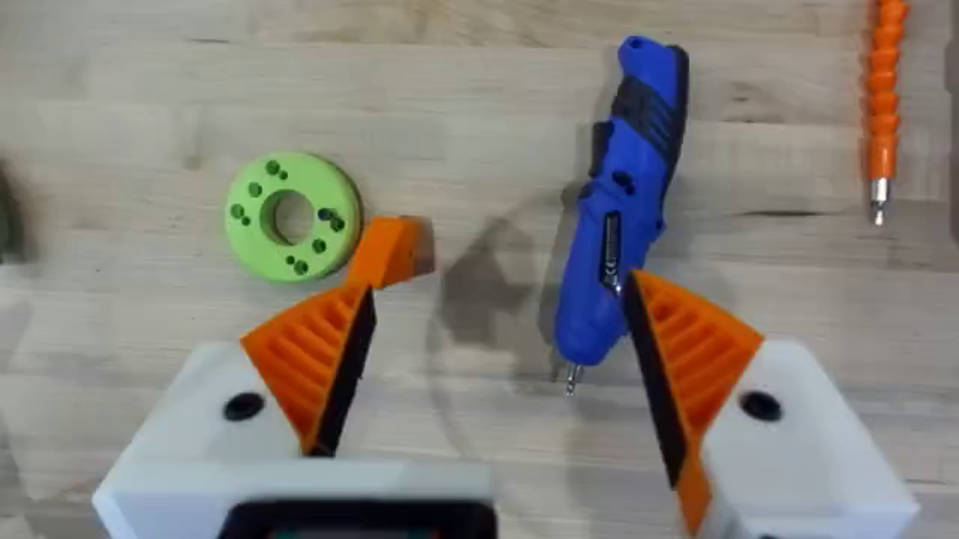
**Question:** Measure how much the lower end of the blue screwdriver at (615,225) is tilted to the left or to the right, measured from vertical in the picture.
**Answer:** 17° left.

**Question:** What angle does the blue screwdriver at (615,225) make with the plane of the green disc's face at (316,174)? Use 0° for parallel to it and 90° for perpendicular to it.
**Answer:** 3°.

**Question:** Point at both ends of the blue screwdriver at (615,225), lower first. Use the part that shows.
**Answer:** (564,393) and (671,42)

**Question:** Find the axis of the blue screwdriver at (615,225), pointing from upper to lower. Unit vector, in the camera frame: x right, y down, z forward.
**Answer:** x=-0.29, y=0.96, z=0.03

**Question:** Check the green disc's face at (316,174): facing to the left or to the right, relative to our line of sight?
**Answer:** Left.

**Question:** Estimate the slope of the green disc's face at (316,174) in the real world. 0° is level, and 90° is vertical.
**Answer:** 0°.

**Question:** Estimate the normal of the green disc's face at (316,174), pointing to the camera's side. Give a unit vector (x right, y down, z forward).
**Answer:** x=-0.09, y=0.06, z=-0.99

